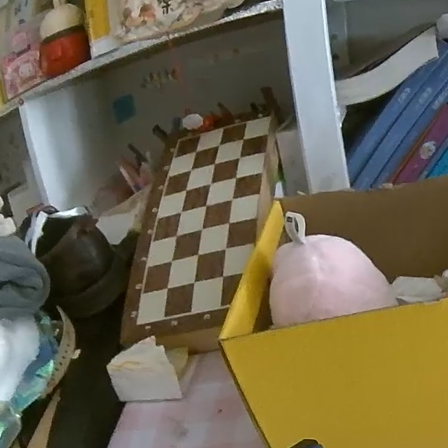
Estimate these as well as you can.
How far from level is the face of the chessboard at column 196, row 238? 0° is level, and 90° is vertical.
29°
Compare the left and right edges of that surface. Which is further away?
left
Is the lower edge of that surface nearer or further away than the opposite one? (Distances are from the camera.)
nearer
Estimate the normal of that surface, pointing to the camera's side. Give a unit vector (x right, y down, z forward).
x=-0.39, y=-0.61, z=-0.69
